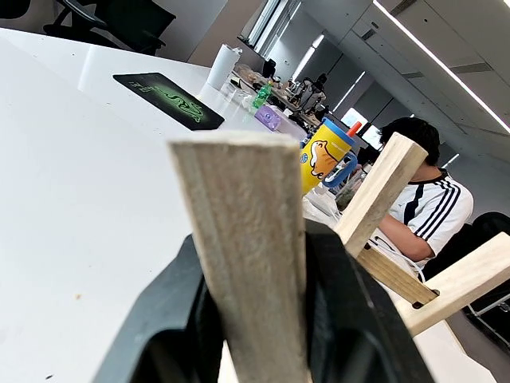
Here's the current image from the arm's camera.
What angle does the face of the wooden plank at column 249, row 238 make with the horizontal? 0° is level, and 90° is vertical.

81°.

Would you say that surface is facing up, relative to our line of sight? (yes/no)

No.

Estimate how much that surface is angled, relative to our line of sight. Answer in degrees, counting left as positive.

4

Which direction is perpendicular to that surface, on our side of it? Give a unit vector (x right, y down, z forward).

[-0.04, 0.27, -0.96]

